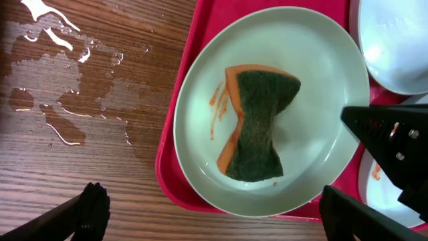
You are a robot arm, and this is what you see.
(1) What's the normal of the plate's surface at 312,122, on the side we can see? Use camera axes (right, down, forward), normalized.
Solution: [0.25, 0.27, -0.93]
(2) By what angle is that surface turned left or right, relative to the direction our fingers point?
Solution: right by 15°
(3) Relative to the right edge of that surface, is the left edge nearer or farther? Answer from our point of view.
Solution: nearer
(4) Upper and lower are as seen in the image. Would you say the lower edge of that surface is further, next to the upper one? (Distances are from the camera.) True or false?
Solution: true
